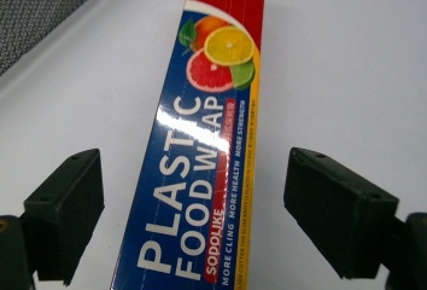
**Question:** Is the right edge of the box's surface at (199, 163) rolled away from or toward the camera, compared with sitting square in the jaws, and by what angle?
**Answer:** 7° toward the camera

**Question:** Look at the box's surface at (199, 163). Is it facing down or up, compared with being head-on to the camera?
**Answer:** up

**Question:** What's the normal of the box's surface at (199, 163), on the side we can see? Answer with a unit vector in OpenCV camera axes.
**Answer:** x=0.03, y=-0.47, z=-0.88

